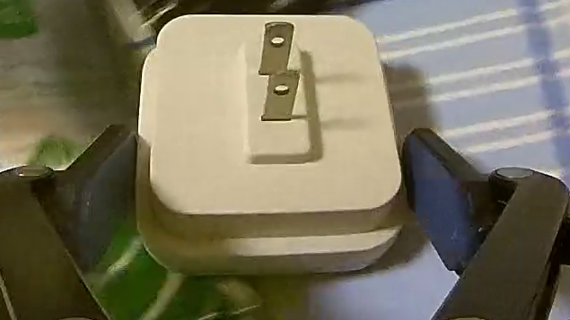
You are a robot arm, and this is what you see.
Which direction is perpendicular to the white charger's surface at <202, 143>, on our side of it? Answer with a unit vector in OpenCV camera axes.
x=0.06, y=-0.50, z=-0.87
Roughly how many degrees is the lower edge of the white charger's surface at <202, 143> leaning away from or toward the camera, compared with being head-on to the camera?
31 degrees toward the camera
